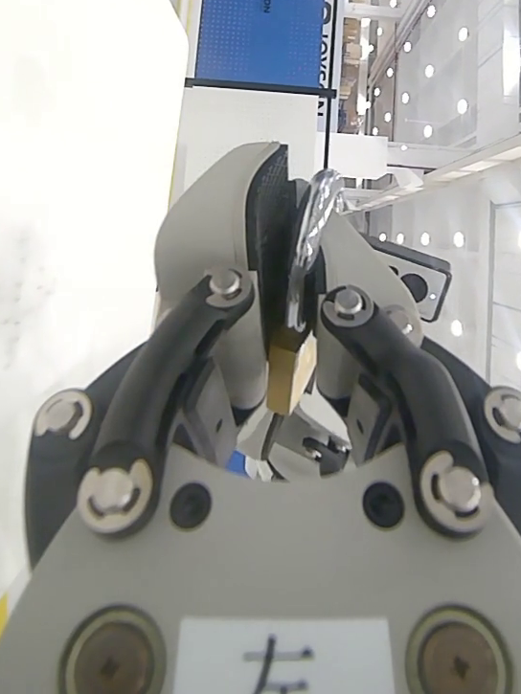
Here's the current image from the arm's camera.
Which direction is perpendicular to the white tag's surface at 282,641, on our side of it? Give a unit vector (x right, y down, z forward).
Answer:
x=-0.07, y=-0.49, z=-0.87
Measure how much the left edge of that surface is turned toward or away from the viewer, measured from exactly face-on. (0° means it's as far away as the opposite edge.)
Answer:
Away by 2 degrees
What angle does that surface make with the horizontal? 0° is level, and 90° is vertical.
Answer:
83 degrees
